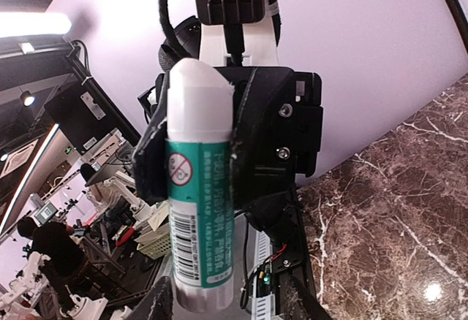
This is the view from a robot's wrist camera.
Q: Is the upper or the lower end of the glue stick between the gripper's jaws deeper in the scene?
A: lower
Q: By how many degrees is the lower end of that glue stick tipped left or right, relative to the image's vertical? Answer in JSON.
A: {"direction": "right", "degrees": 2}
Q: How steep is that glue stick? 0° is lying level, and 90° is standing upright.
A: 51°
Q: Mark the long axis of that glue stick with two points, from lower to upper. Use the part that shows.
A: (205, 312) and (198, 58)
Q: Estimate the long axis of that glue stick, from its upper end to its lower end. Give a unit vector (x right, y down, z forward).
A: [0.00, 0.98, 0.17]
